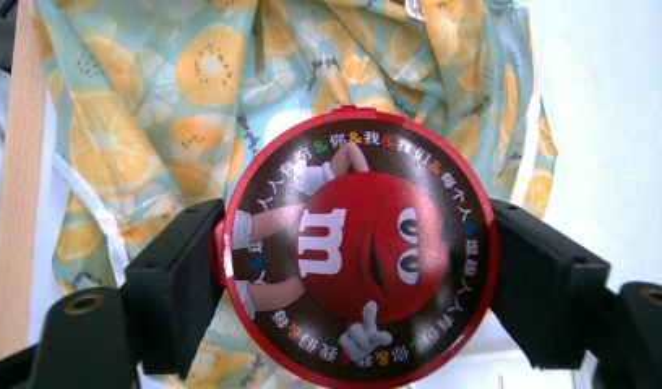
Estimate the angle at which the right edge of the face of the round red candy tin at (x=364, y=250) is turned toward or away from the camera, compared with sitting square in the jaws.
1 deg away from the camera
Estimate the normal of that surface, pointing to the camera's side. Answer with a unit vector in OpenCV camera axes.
(0.06, 0.00, -1.00)
